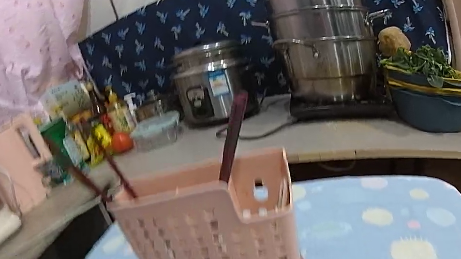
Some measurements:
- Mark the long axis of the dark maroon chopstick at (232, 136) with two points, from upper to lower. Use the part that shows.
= (242, 90) and (223, 181)
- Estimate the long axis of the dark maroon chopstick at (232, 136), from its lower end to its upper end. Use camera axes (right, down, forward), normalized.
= (0.19, -0.93, -0.30)
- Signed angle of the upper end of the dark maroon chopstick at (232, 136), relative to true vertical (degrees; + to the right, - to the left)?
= 26
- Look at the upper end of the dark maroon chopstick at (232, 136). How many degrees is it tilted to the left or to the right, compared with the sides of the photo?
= To the right by 12°.
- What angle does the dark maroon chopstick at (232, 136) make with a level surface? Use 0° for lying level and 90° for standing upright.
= 64°.
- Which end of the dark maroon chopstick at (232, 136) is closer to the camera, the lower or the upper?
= The upper end.
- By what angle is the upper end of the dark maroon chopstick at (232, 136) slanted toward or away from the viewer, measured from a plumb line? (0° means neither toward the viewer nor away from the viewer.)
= Toward the viewer by 6°.
